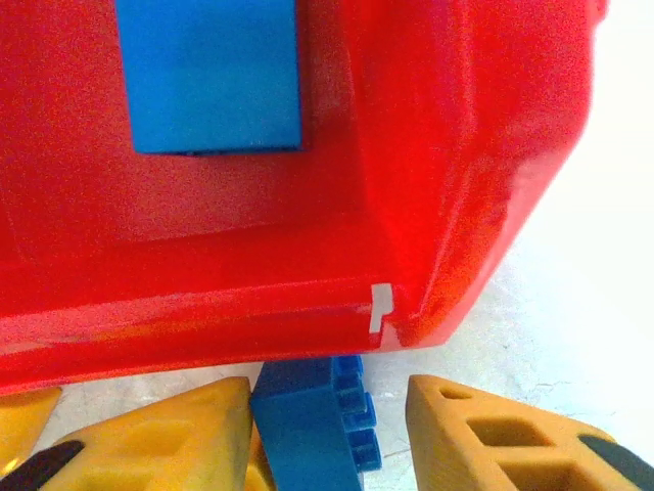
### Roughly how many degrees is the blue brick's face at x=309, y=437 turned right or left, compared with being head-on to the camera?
left by 3 degrees

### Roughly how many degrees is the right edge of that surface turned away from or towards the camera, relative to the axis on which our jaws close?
towards the camera by 1 degree

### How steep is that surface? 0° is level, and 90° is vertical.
1 degree

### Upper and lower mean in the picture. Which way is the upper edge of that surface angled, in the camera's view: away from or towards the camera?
towards the camera

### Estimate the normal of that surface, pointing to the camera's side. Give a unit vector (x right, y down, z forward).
x=-0.01, y=0.20, z=-0.98

